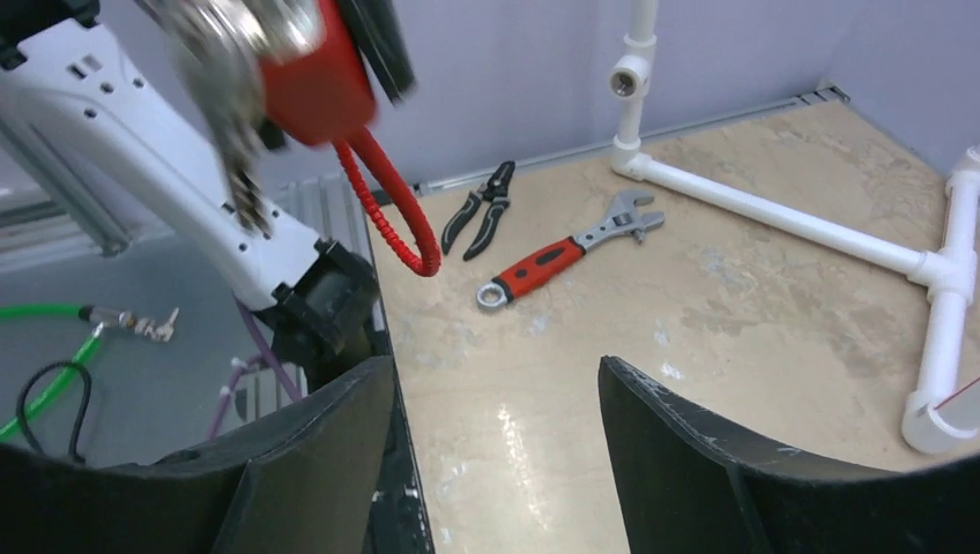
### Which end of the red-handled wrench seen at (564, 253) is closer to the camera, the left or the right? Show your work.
Ends: right (655, 198); left (478, 304)
Axis, left to right (right, down, forward): [0.82, -0.47, 0.33]
Result: Left

